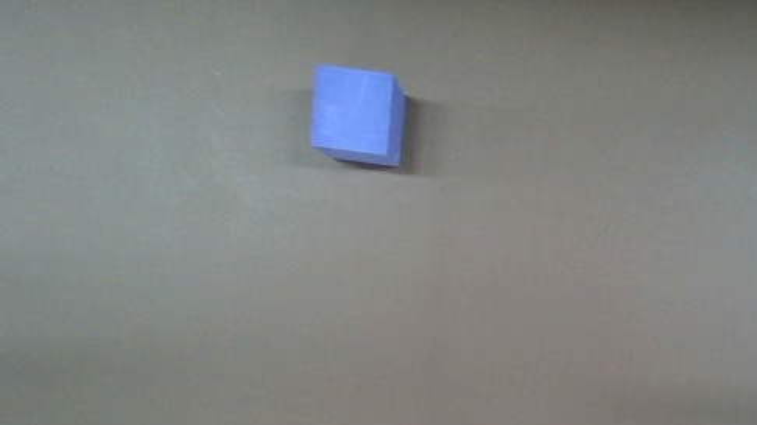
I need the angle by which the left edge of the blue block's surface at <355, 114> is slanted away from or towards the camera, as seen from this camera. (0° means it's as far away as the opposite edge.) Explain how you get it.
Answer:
Normal (right, down, forward): x=-0.20, y=-0.02, z=-0.98
Result: 13 degrees away
